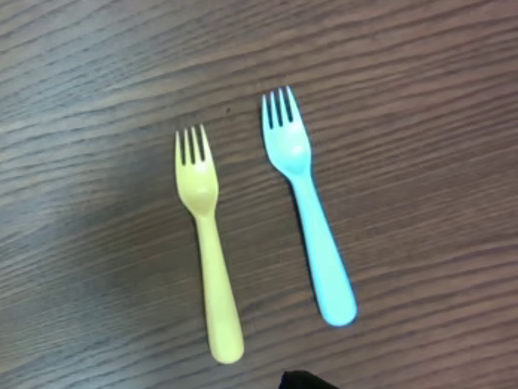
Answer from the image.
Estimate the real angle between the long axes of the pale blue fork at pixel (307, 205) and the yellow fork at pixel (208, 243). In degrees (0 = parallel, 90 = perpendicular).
8 deg
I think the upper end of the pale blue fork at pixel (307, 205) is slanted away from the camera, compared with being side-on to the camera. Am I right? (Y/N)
N
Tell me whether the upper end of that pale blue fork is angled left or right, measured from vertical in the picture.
Left
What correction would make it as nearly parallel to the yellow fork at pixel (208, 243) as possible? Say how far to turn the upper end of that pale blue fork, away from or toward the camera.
Turn it 3 deg away from the camera
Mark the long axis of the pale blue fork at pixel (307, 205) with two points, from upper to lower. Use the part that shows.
(270, 92) and (346, 325)
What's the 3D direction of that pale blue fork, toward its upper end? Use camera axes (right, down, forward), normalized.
[-0.30, -0.94, -0.18]
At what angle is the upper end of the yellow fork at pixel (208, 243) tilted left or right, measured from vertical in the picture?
11 deg left
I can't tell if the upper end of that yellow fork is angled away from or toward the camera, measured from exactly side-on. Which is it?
Toward
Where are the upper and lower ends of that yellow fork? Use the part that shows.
(186, 128) and (231, 363)
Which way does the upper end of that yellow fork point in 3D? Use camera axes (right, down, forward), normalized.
[-0.17, -0.98, -0.14]
